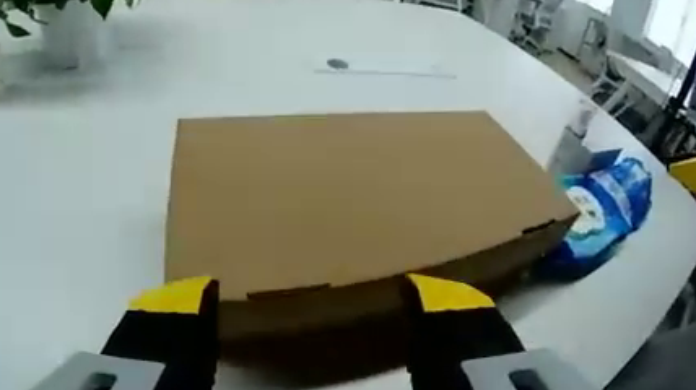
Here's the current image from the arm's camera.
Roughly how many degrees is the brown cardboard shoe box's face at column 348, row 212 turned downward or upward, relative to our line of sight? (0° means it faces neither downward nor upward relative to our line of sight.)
up by 42°

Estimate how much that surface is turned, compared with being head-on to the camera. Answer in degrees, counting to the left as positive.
-13

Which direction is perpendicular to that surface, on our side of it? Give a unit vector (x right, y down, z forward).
x=0.17, y=-0.70, z=-0.70

